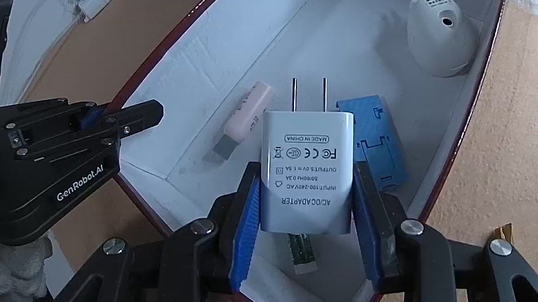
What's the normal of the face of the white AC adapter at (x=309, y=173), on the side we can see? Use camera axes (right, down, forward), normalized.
(-0.18, -0.05, -0.98)
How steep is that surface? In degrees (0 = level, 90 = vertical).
17°
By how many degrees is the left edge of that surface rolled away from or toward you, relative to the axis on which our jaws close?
away from me by 3°
